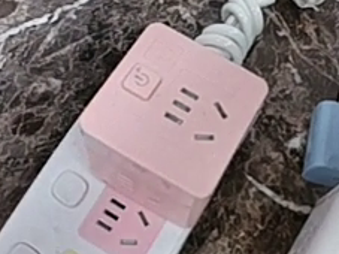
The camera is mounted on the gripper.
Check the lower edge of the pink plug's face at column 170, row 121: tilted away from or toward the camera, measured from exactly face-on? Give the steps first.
Normal (right, down, forward): x=0.08, y=-0.38, z=-0.92
Result: Toward the camera
